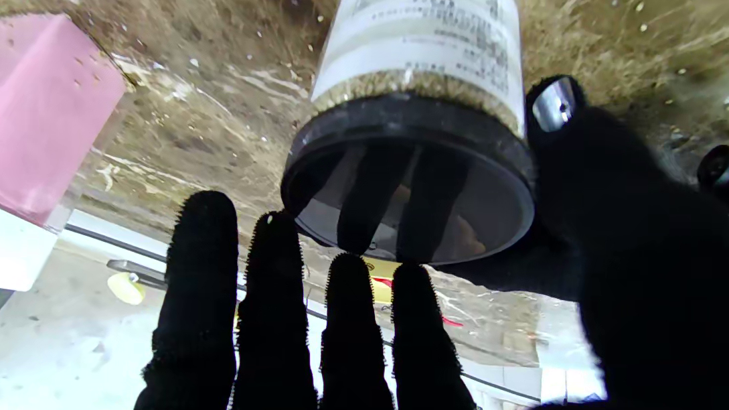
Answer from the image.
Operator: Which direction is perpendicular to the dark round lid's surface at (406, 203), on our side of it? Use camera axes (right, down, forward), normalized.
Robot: (-0.15, 0.79, -0.59)
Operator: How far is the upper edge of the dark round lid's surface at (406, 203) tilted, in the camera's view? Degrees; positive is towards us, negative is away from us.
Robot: 52
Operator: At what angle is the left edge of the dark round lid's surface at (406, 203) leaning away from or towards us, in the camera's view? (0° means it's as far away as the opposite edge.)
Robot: 9° away from us
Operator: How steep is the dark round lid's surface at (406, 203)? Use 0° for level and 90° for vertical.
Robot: 6°
